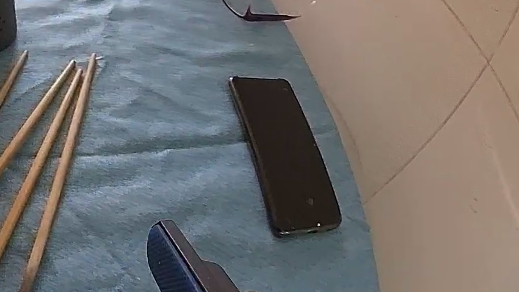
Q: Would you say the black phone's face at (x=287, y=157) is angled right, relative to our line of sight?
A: yes
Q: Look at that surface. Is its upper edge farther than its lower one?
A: yes
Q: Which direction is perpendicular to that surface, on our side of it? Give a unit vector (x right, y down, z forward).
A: (0.40, -0.57, -0.72)
